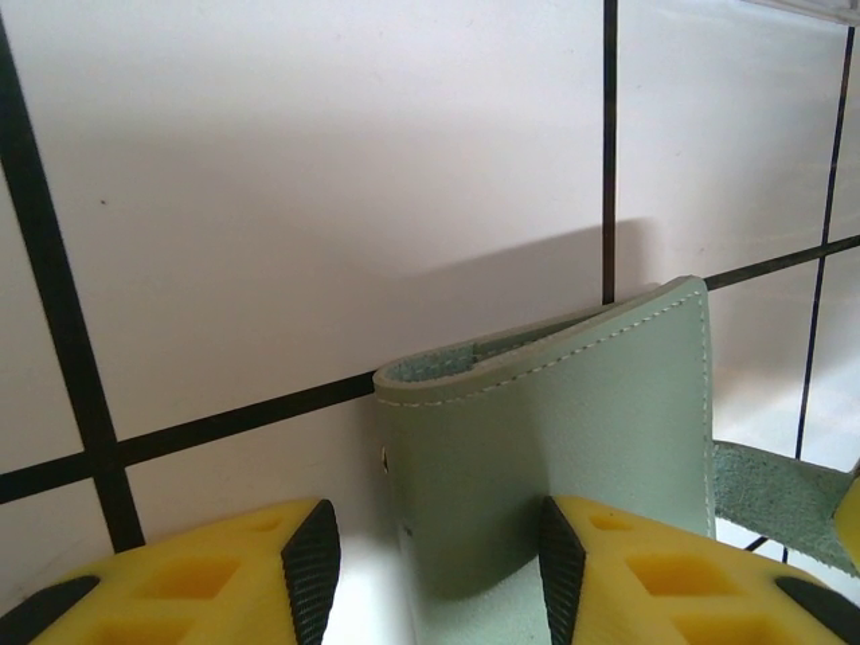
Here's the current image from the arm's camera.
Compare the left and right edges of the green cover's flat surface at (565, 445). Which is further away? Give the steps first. Normal (right, down, forward): [0.46, 0.17, -0.87]
Result: Right
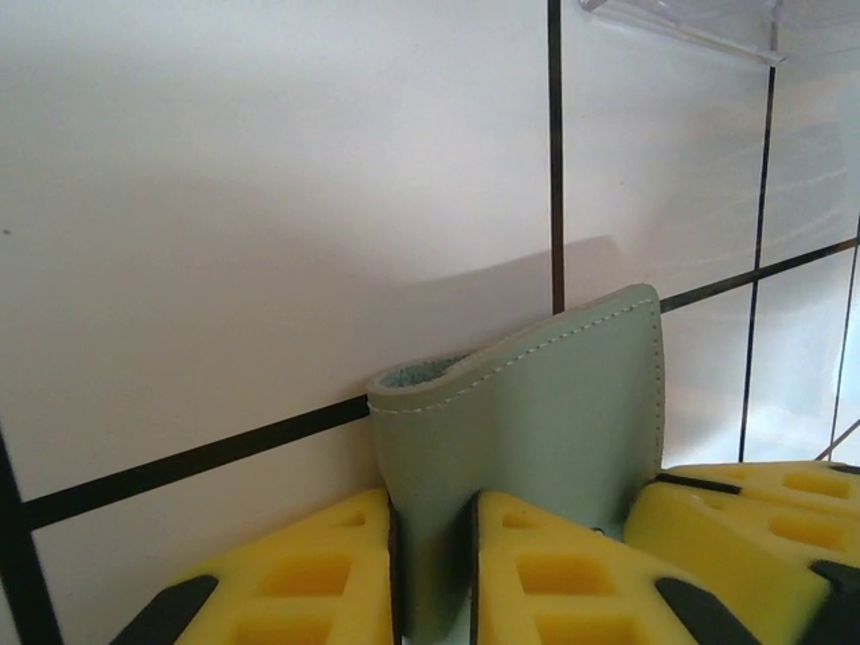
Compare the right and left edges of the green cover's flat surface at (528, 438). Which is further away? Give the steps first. Normal (right, down, forward): [0.58, 0.15, -0.80]
Result: Right
